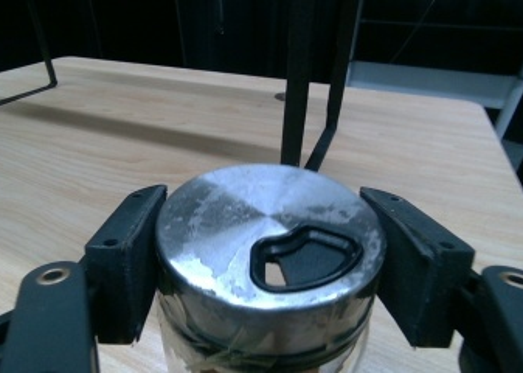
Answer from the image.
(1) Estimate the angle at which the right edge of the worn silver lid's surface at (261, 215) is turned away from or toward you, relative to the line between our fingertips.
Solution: 1 degree toward me
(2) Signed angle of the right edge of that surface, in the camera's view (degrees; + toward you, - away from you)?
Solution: -4
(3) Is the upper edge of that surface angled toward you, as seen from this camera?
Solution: no
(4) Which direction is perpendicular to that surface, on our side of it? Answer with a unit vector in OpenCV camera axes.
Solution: x=0.05, y=-0.82, z=-0.57
